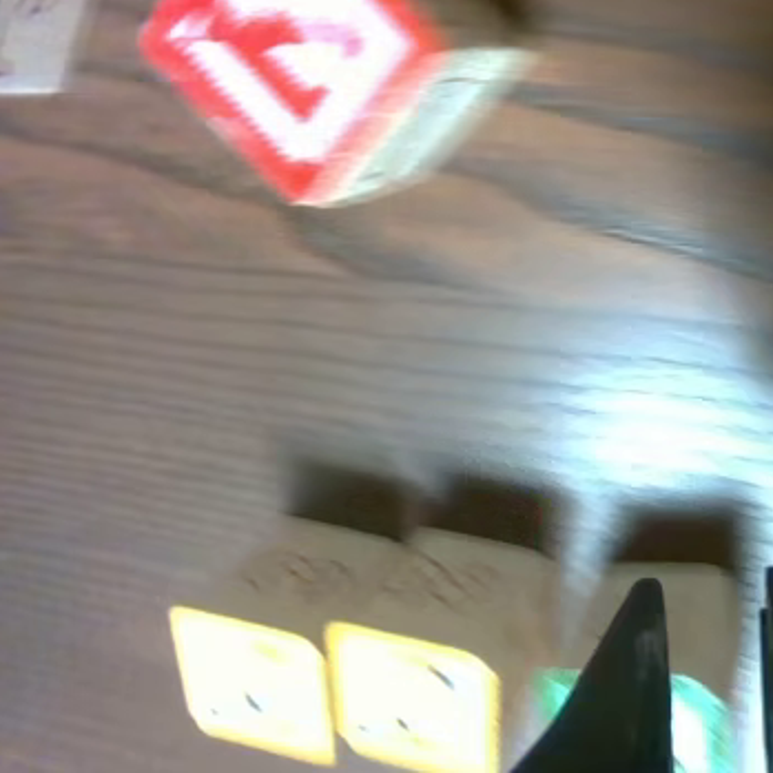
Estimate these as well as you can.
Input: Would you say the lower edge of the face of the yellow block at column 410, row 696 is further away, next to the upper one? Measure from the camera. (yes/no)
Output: yes
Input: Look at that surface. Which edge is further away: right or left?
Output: left
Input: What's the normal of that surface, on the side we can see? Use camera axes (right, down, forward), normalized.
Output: x=-0.53, y=0.34, z=-0.77
